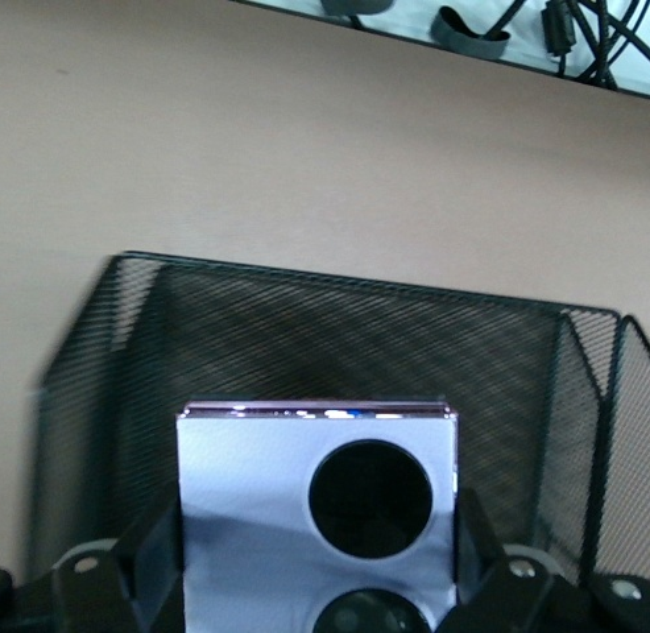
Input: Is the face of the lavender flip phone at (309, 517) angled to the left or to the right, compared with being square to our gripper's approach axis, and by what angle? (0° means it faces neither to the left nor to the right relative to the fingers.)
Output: Left by 1°.
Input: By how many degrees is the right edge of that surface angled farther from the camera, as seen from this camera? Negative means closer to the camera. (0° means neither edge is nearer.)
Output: -6
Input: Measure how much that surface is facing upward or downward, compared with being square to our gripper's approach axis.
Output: Up by 4°.
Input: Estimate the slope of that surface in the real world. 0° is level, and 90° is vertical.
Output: 9°.
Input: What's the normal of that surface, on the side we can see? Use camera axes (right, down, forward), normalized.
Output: (-0.07, 0.03, -1.00)
